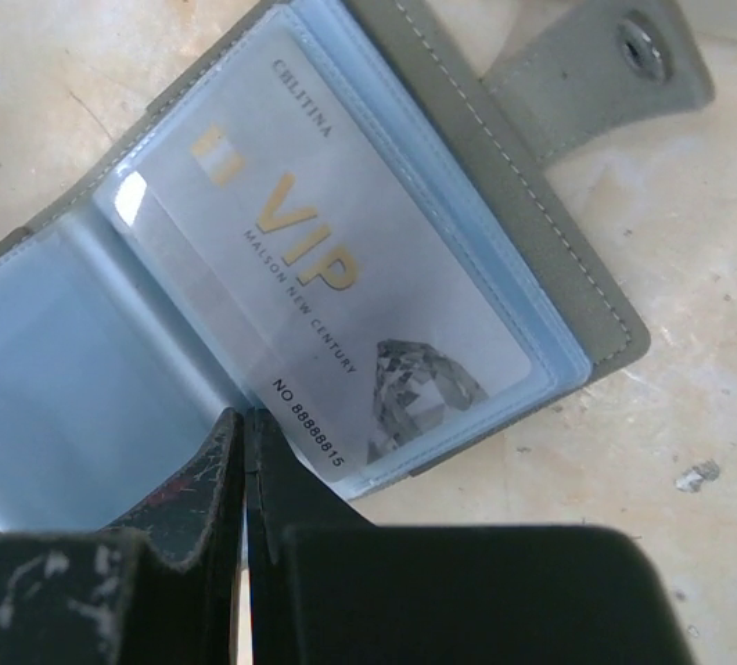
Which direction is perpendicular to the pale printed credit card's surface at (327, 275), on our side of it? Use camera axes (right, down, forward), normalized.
x=-0.12, y=0.23, z=-0.97

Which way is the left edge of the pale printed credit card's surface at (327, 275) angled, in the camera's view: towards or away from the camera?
Away from the camera.

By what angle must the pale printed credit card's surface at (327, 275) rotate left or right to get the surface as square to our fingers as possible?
Turn it 20 degrees right.

